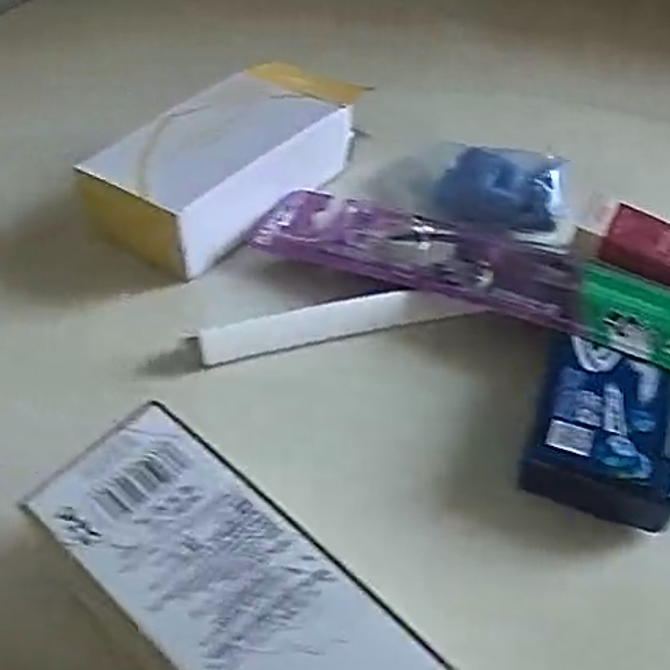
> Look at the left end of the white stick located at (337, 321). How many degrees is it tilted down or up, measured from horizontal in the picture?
Down by 10°
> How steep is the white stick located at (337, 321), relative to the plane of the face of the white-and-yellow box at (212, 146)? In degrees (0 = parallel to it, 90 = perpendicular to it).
0°
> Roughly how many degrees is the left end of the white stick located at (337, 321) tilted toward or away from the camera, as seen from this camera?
Toward by 12°
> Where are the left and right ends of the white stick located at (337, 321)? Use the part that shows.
(194, 351) and (481, 298)
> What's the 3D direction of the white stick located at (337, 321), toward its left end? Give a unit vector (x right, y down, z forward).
(-0.96, 0.20, -0.20)
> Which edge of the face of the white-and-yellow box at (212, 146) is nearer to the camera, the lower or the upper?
Lower
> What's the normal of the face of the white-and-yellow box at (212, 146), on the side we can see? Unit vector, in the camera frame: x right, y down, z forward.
(0.01, -0.68, -0.73)
